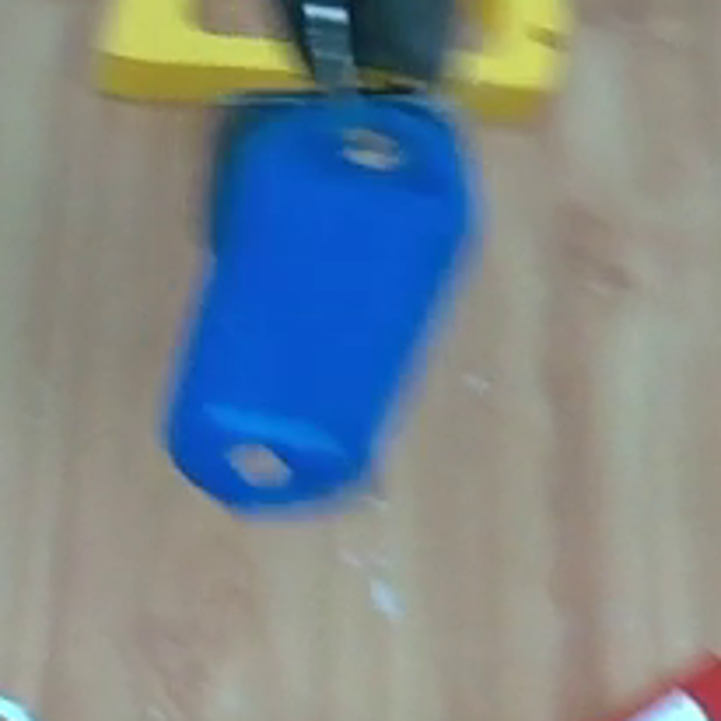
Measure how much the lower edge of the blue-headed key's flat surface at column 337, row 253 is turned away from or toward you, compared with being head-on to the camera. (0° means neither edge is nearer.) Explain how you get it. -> Normal (right, down, forward): (0.02, 0.44, -0.90)
Result: 22 degrees away
